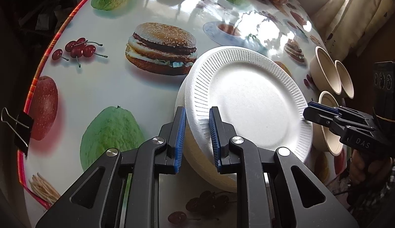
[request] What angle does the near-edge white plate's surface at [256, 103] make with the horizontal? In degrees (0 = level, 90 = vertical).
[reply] 5°.
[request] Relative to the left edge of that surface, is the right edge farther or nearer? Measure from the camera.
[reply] Farther.
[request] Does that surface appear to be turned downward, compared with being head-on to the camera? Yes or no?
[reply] No.
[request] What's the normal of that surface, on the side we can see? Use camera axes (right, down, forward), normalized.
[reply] [0.31, -0.31, -0.90]
